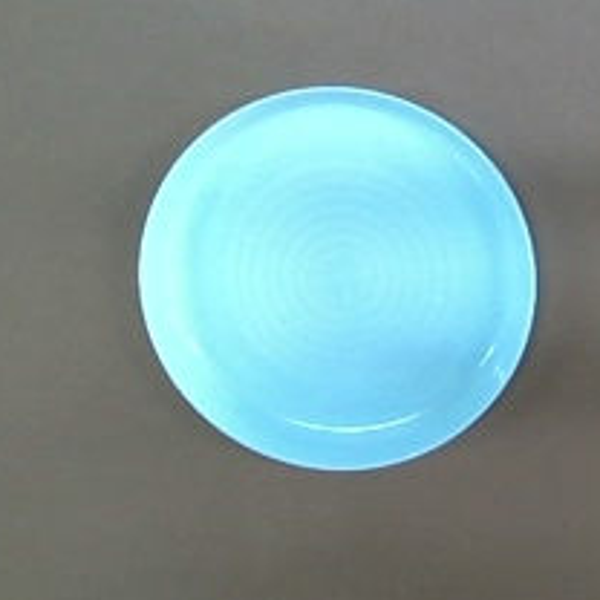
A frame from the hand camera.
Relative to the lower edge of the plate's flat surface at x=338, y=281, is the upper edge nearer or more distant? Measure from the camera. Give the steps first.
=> Normal (right, down, forward): x=-0.17, y=0.24, z=-0.96
Result: Nearer.
